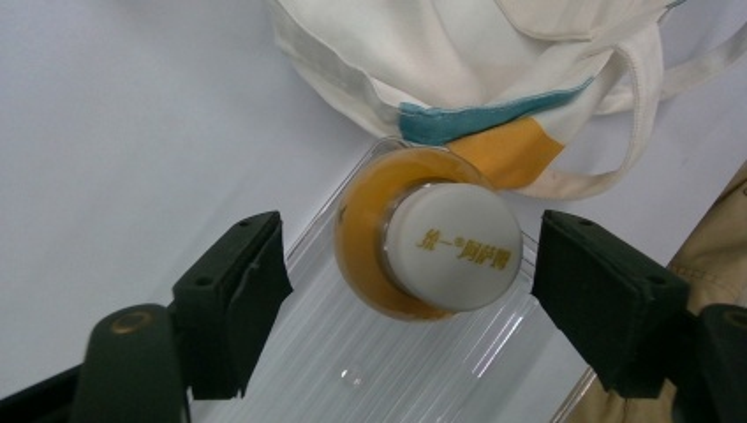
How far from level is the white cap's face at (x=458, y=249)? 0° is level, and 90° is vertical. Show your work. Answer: Normal (right, down, forward): (0.12, 0.02, -0.99)
Up: (0.09, 0.01, -1.00)
Result: 2°
